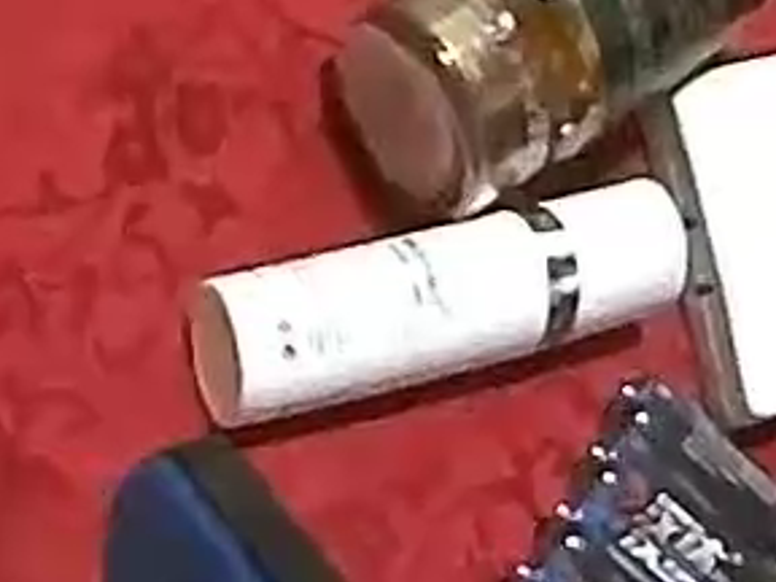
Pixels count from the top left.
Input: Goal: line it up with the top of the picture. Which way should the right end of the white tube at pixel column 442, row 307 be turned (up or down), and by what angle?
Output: turn it 15° down
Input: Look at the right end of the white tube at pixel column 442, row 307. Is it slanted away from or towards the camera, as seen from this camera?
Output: away
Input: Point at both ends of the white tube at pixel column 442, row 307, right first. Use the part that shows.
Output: column 687, row 236 and column 193, row 369
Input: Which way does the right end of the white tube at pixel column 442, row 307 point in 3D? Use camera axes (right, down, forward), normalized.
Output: x=0.87, y=-0.19, z=0.45
